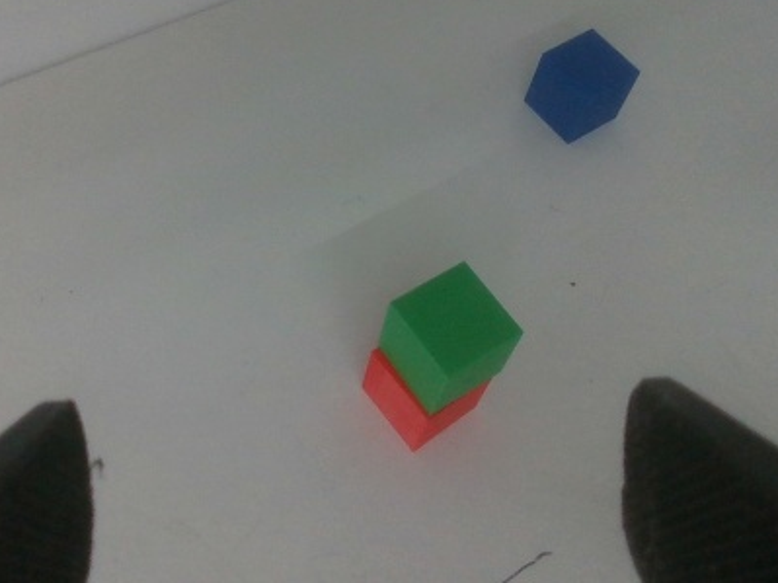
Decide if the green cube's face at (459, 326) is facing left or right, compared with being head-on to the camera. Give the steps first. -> Normal (right, down, forward): x=0.15, y=-0.38, z=-0.91
Result: Right
